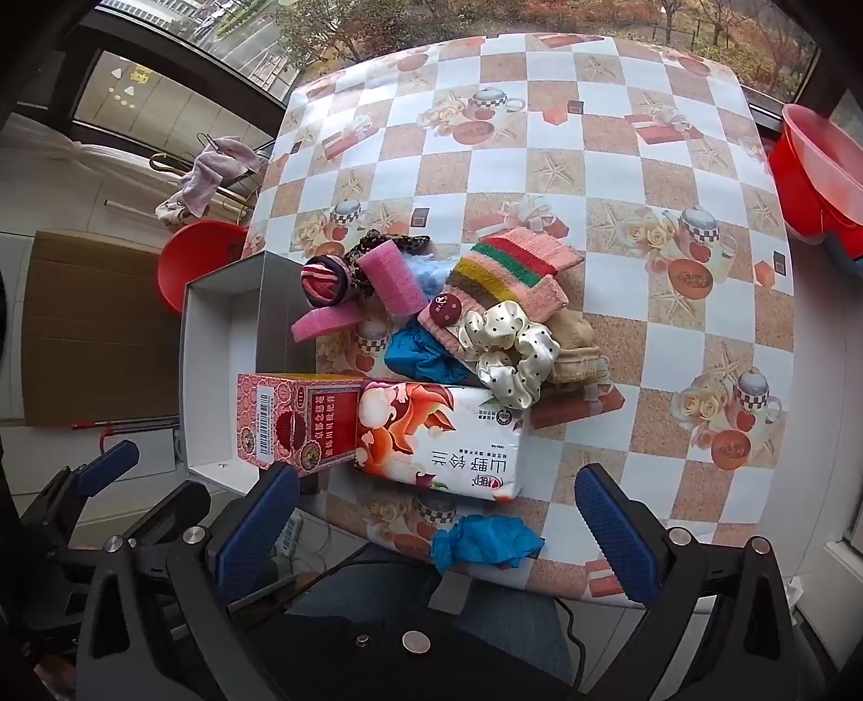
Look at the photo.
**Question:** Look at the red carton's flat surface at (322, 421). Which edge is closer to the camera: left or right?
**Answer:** The left edge.

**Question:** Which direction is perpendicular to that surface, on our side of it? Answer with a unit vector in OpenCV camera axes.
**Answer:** (0.92, 0.05, -0.39)

